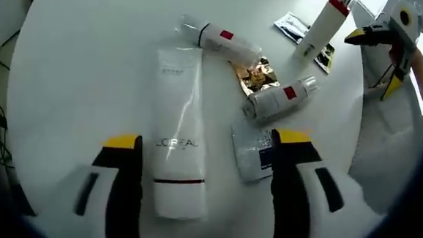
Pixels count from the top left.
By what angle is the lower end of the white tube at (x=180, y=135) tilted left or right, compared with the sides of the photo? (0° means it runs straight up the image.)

left by 1°

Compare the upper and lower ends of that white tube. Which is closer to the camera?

lower

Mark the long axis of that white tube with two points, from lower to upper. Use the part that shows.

(x=180, y=219) and (x=184, y=47)

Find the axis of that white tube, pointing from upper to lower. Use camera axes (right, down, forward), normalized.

(0.07, 0.91, -0.42)

